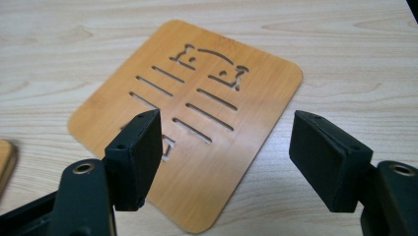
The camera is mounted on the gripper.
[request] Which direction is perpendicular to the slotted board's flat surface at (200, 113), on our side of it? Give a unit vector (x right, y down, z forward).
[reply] x=-0.14, y=-0.45, z=-0.88
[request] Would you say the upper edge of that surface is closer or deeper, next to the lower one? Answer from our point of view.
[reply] deeper
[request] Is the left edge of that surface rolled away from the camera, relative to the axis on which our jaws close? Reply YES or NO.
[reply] YES
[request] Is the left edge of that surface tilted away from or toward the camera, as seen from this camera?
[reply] away from the camera
